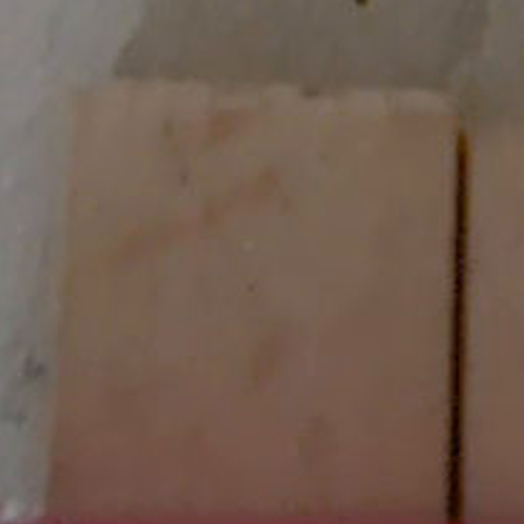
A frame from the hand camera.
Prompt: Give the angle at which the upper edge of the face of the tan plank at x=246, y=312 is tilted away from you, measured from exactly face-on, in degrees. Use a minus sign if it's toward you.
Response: -10

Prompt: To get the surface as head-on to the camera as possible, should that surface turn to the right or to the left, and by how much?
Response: turn it 3° right

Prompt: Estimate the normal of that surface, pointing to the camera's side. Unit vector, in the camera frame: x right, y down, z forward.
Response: (-0.04, 0.14, -0.99)

